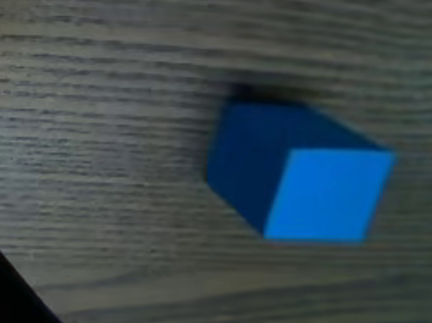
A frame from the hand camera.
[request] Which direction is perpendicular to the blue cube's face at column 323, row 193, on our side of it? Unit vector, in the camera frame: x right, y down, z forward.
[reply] x=0.49, y=0.46, z=-0.74
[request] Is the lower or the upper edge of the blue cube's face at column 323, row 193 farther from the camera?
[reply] lower
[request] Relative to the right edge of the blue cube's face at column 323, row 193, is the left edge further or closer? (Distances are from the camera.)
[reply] closer
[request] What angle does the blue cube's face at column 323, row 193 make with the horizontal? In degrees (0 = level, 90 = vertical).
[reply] 2 deg
